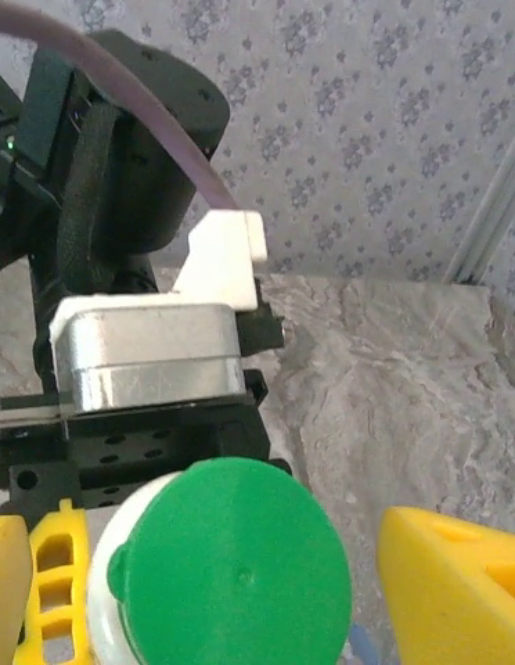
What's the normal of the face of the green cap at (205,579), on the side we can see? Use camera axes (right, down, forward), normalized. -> [0.31, -0.40, -0.86]
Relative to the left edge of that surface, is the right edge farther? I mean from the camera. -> yes
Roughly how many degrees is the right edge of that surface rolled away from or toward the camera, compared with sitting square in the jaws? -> 13° away from the camera
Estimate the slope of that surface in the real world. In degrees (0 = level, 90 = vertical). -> 26°
